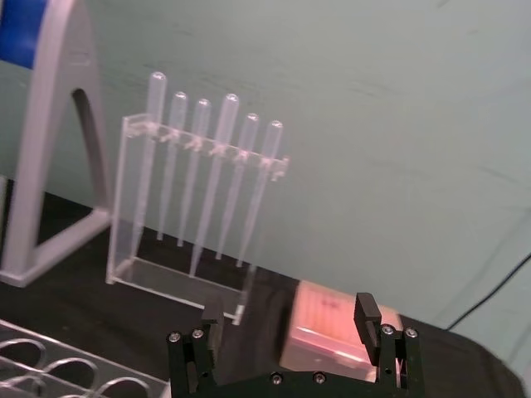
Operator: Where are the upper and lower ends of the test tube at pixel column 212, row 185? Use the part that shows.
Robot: column 232, row 93 and column 192, row 276
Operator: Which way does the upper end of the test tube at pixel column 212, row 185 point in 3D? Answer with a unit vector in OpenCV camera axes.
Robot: (0.26, -0.87, -0.42)
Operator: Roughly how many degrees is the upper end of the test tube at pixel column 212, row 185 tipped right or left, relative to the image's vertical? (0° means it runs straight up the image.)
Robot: 12° right
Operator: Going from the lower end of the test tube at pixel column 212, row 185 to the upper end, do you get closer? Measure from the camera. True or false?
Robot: true
